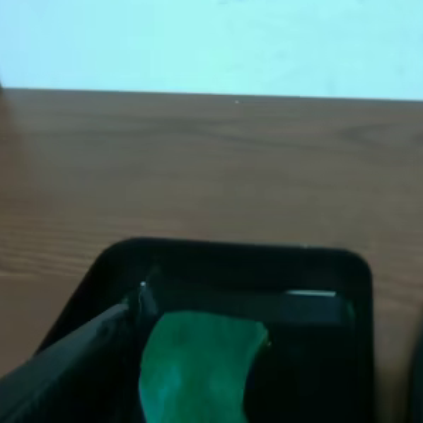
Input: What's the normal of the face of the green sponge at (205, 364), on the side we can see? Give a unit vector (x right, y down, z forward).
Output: [-0.05, -0.72, -0.69]
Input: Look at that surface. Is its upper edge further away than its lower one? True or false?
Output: true
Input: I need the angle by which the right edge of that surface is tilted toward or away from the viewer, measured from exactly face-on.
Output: toward by 5 degrees
